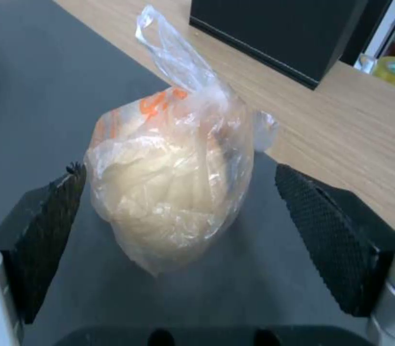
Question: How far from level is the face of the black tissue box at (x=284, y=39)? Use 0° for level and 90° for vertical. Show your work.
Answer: Normal (right, down, forward): x=-0.58, y=0.42, z=-0.69
Up: x=0.19, y=-0.71, z=-0.68
Result: 87 degrees

